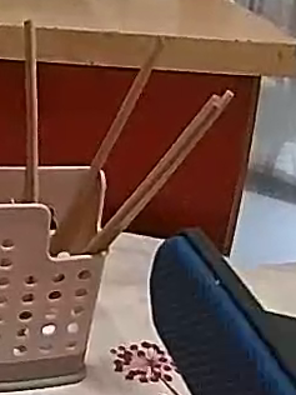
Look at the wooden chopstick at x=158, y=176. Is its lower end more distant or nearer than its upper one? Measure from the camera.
More distant
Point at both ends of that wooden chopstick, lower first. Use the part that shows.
x=87, y=258 and x=227, y=91
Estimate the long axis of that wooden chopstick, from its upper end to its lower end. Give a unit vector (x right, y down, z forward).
(-0.57, 0.65, 0.51)
